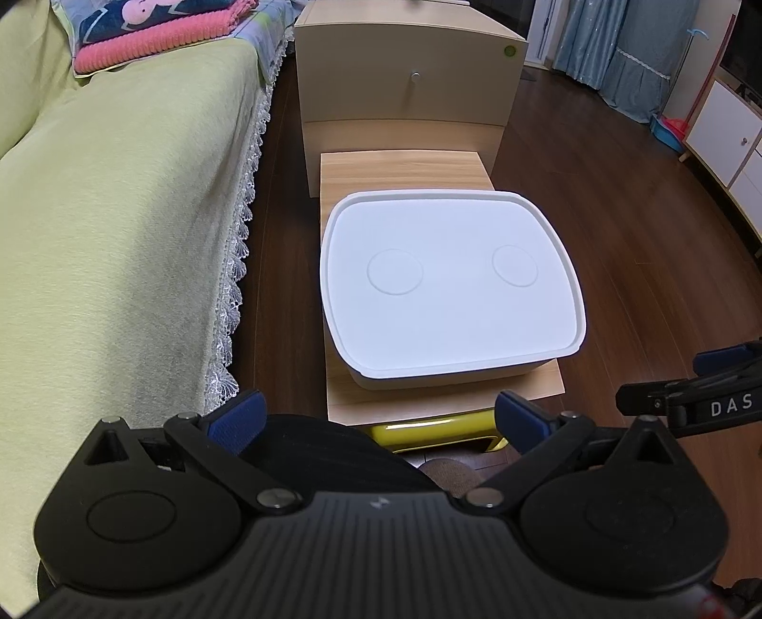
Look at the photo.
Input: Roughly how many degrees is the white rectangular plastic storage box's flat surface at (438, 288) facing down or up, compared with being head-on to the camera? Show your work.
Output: Normal (right, down, forward): (0.03, -0.46, -0.89)
Result: Up by 31 deg.
